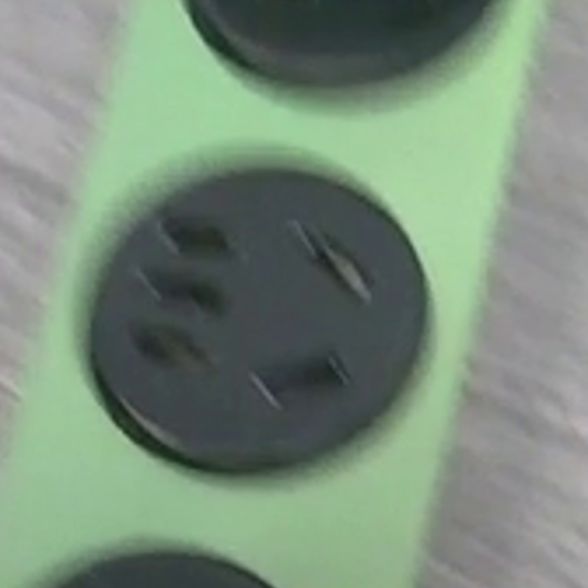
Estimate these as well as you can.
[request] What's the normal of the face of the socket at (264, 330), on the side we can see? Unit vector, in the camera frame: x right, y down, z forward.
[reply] (0.01, -0.48, -0.88)
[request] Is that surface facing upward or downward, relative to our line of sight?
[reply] up
